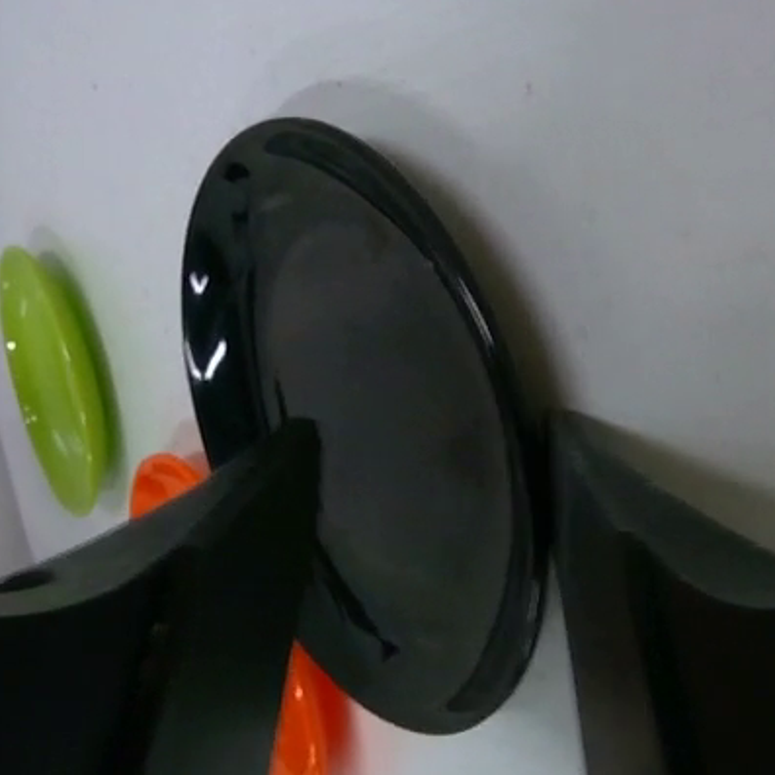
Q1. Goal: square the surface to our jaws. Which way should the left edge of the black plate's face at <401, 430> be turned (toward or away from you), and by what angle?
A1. Turn it toward me by 48 degrees

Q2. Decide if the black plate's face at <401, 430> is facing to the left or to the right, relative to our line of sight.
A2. Left

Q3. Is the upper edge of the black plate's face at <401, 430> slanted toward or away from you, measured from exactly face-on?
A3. Toward

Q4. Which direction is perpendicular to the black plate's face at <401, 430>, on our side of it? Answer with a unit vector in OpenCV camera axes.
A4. [-0.80, 0.26, -0.54]

